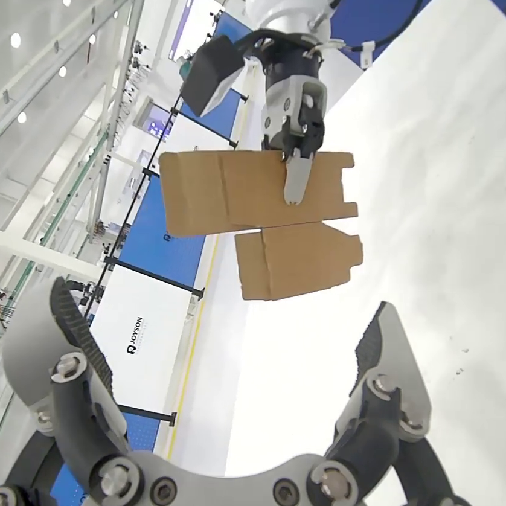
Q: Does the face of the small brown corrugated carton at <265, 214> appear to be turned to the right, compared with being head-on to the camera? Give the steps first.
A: Normal (right, down, forward): [0.46, -0.08, -0.88]
Result: Yes.
